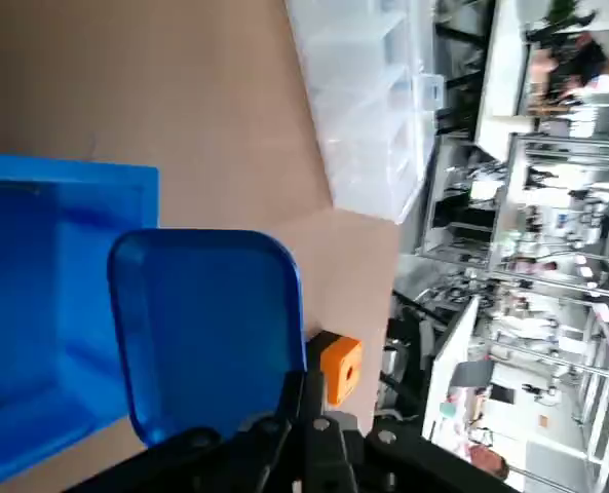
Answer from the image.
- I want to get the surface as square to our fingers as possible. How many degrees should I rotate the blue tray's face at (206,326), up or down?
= turn it 4° up
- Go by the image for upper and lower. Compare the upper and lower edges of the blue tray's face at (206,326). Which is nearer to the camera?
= upper
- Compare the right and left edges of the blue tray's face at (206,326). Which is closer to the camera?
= right
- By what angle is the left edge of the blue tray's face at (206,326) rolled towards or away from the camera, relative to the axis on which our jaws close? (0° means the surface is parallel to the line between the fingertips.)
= 5° away
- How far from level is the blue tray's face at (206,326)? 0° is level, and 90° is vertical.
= 68°
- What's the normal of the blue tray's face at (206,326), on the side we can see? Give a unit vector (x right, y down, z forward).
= x=-0.16, y=0.18, z=-0.97
